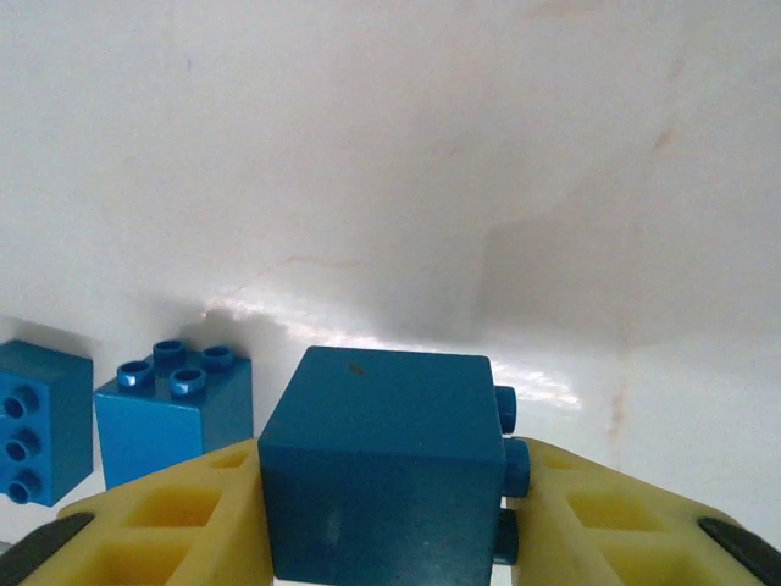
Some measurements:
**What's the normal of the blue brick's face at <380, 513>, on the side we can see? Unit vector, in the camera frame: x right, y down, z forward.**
x=-0.07, y=0.33, z=-0.94

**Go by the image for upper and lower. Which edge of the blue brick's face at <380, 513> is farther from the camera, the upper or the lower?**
lower

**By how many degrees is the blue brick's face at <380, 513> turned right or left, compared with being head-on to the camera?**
7° left

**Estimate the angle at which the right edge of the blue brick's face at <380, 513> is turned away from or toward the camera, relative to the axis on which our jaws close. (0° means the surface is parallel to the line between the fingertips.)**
4° toward

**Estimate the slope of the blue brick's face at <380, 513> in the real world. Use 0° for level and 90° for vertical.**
6°

